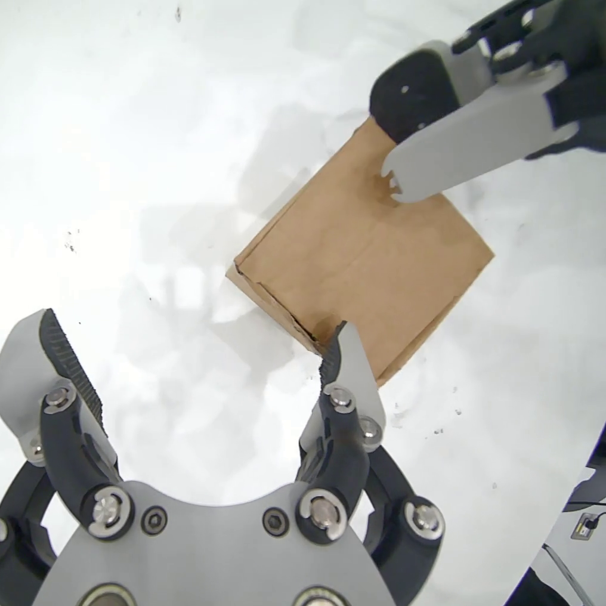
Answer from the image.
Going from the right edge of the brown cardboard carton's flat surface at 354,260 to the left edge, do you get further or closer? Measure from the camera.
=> Closer.
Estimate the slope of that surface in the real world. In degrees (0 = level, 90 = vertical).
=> 2 degrees.
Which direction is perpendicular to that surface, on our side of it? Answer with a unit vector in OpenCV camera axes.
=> (0.32, 0.02, -0.95)
